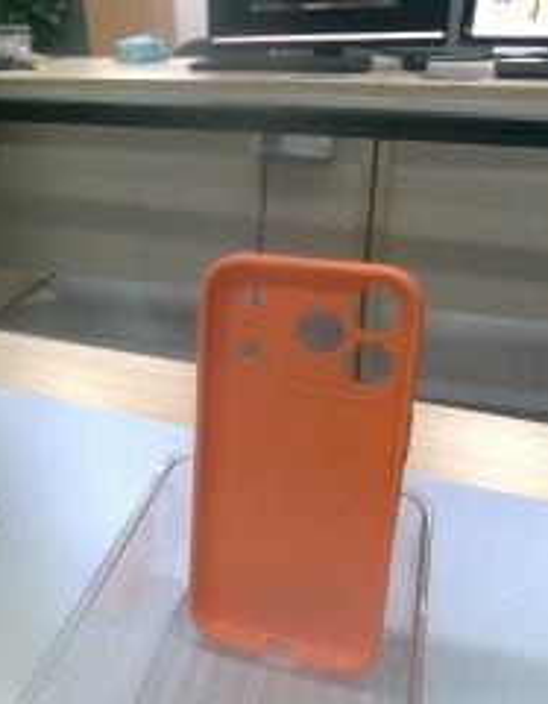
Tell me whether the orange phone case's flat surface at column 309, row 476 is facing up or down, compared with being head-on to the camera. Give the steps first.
Normal (right, down, forward): x=-0.20, y=0.22, z=-0.96
Result: Down
